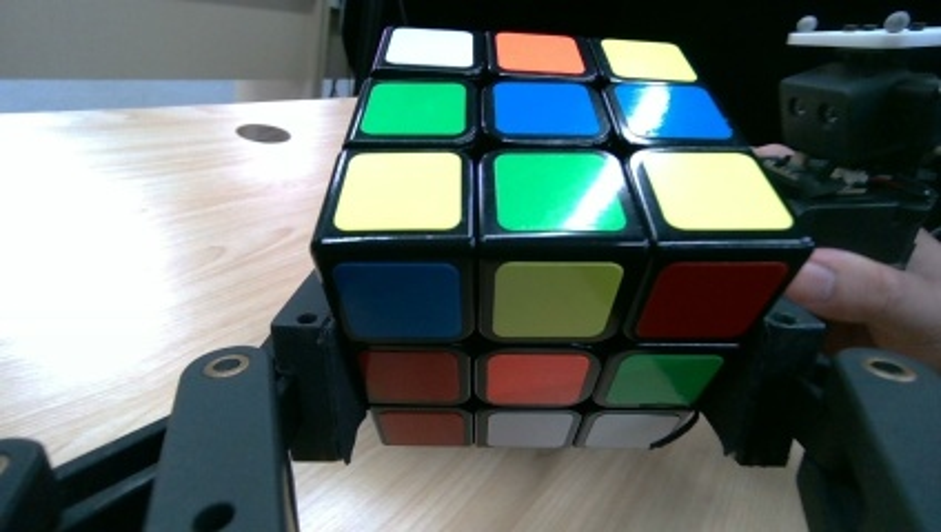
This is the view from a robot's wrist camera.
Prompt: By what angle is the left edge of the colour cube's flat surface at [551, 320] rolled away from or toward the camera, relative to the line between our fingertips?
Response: 1 degree away

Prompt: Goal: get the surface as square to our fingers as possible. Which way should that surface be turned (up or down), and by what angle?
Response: turn it 26 degrees up

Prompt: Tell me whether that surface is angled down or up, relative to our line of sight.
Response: down

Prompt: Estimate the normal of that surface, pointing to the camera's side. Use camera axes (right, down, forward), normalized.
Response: x=-0.01, y=0.69, z=-0.73

